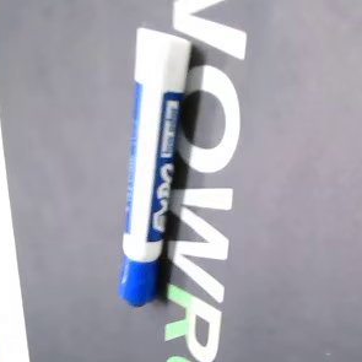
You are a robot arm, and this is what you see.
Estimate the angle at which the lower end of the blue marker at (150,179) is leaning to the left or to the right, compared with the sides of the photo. to the left by 7 deg
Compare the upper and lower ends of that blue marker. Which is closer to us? the upper end
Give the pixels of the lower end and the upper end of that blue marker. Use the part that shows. (135,305) and (167,34)
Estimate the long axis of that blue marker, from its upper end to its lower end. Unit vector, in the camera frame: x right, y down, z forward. x=-0.17, y=0.93, z=0.32
